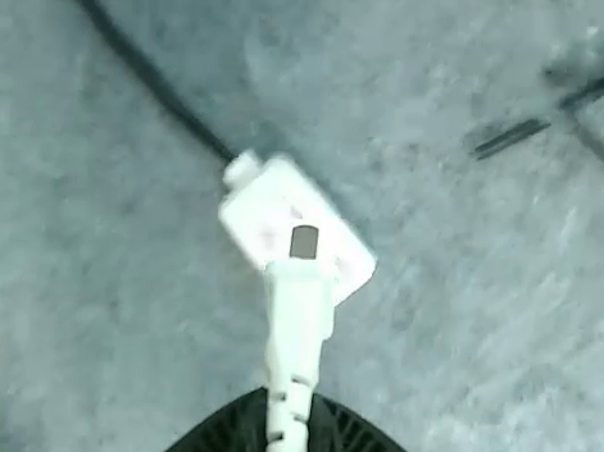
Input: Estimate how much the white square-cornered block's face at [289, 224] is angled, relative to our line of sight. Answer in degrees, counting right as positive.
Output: -7
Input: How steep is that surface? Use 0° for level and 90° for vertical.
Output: 5°
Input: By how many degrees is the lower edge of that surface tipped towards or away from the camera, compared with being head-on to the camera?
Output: 4° away
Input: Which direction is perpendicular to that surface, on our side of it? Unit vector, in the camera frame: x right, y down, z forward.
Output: (-0.10, 0.06, -0.99)
